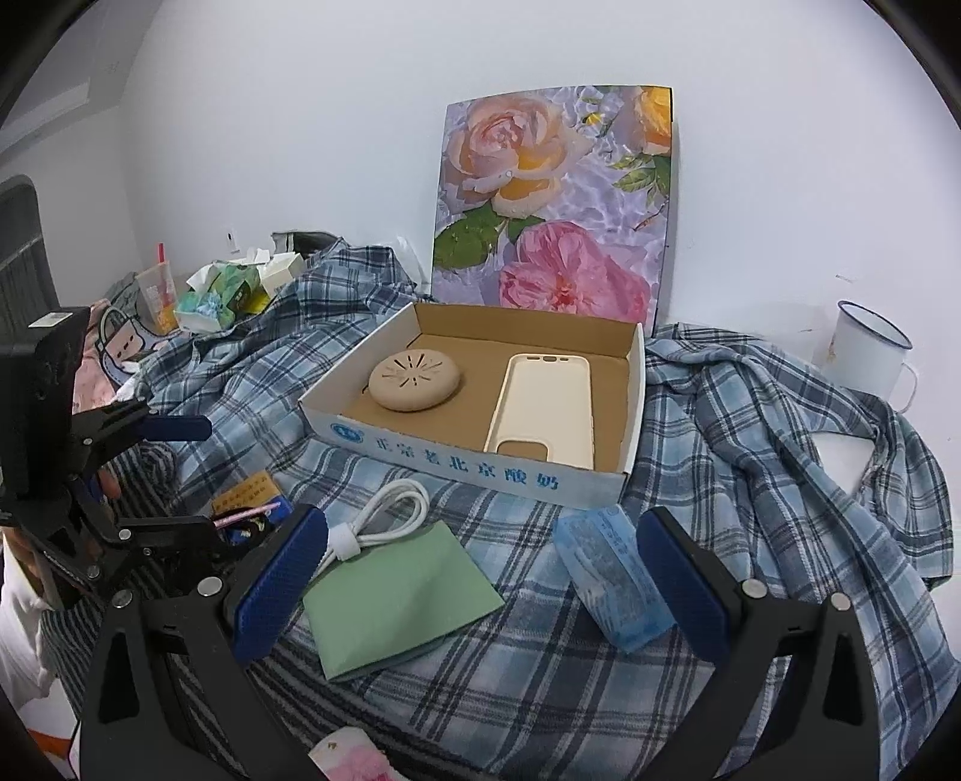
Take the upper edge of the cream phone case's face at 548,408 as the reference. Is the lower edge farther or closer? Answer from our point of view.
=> Closer.
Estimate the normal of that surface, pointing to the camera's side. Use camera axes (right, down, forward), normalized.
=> (-0.09, -0.79, -0.61)
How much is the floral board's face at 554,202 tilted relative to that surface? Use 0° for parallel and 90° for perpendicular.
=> 70°.
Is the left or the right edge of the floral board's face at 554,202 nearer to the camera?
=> Right.
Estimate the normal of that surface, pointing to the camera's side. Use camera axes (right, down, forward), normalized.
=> (-0.56, 0.24, -0.79)
